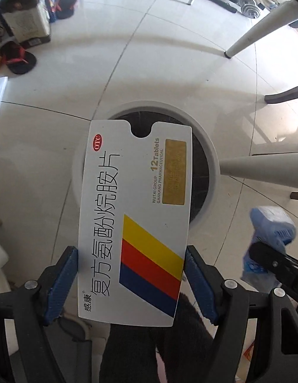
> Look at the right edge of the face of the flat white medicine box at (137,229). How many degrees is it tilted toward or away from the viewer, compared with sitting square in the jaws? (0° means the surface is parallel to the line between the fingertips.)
5 degrees toward
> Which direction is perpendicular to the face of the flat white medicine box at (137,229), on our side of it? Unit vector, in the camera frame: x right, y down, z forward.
[0.02, -0.09, -1.00]
